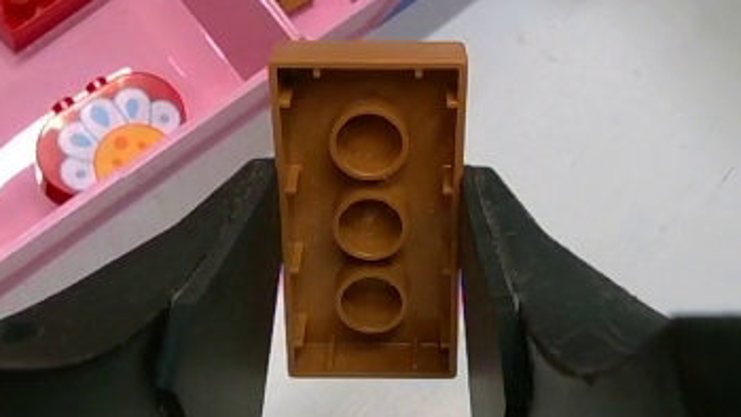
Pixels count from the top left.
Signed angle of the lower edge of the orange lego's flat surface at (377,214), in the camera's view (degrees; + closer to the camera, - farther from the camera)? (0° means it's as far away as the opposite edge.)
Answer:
-28
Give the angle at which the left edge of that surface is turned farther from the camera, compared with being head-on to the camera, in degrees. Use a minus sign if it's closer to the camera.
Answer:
3
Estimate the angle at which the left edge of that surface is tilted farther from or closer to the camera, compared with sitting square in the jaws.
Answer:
0 degrees.
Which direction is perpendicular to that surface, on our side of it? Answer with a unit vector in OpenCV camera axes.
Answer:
x=-0.05, y=0.47, z=-0.88
